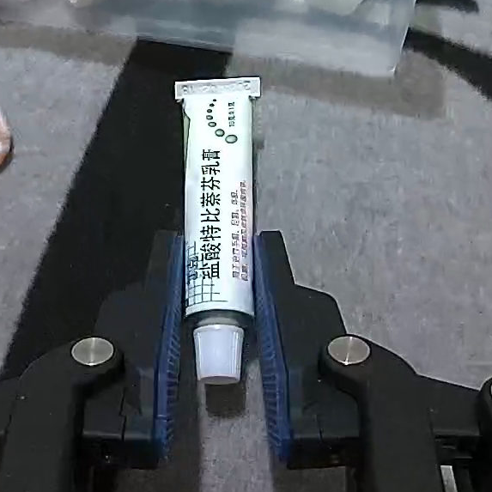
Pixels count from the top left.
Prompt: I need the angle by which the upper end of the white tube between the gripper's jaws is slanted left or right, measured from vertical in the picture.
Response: 0°.

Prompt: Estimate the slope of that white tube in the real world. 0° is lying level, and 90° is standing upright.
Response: 6°.

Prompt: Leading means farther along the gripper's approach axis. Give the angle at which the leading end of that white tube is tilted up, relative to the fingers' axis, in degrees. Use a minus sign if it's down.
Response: 39

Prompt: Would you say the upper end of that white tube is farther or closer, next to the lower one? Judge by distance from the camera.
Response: Farther.

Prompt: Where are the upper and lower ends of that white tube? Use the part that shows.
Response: (219, 77) and (217, 384)

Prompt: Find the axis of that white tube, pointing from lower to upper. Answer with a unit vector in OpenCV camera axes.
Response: [-0.02, -0.92, 0.39]

